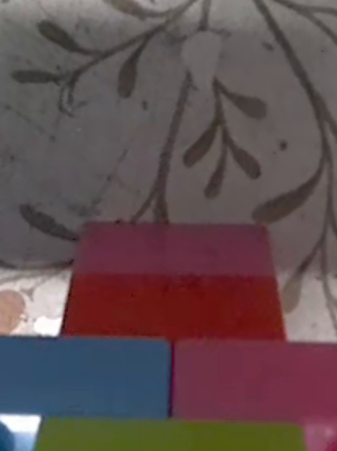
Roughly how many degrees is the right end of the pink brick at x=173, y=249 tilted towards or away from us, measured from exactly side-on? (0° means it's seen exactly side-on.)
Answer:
Towards by 1°
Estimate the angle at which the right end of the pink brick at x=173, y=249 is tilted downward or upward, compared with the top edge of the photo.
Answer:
Down by 1°
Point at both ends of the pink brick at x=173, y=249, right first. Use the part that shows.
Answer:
x=274, y=250 and x=72, y=248
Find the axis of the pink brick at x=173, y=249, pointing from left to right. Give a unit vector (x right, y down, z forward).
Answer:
x=1.00, y=0.01, z=-0.02
